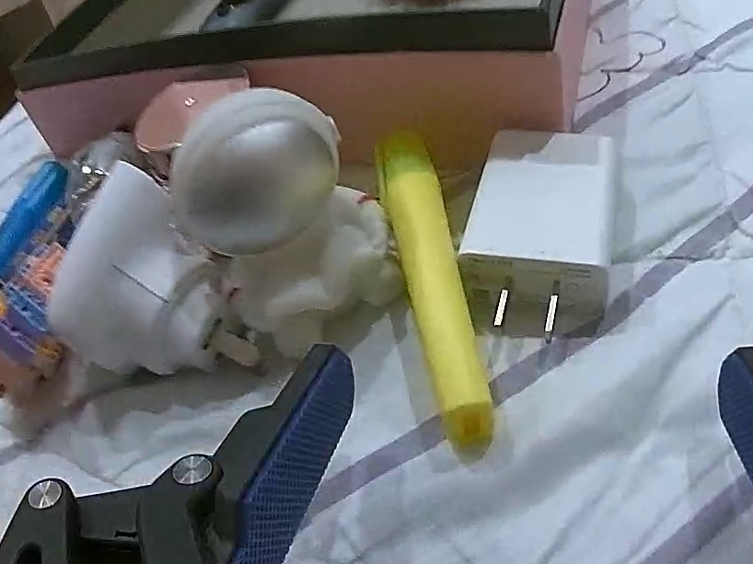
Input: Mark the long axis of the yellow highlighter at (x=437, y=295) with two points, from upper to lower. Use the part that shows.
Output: (x=401, y=133) and (x=480, y=455)
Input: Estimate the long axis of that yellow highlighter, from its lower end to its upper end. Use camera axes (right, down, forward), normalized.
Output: x=-0.12, y=-0.78, z=0.62
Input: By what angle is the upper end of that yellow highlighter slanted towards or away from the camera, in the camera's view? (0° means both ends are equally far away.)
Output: Away by 39 degrees
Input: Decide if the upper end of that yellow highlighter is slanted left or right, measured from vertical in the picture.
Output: Left
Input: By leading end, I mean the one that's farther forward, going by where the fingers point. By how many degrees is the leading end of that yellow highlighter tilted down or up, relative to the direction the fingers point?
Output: Up by 32 degrees
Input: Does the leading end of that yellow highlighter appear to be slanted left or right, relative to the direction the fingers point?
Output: Left
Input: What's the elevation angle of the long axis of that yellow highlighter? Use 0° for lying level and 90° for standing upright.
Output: 2 degrees
